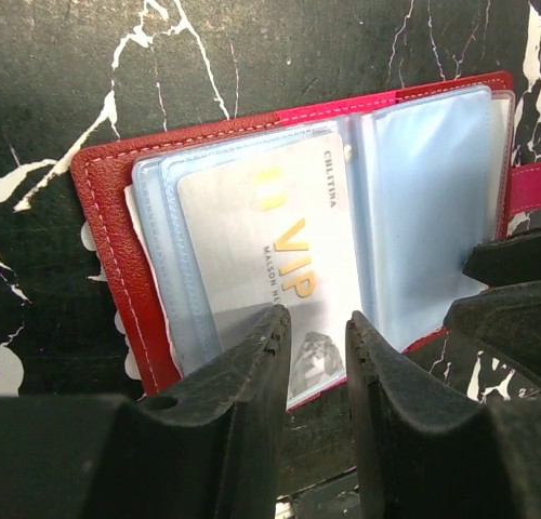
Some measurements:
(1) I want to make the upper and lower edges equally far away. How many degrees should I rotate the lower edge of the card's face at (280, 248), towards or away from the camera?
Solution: Turn it towards the camera by 17°.
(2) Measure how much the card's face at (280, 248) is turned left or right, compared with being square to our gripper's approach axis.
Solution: Right by 38°.
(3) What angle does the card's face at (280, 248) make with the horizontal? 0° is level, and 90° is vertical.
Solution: 2°.
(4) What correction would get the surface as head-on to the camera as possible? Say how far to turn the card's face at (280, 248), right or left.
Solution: Turn it left by 30°.
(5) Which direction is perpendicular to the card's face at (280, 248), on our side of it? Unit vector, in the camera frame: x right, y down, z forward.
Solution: x=0.47, y=0.28, z=-0.84
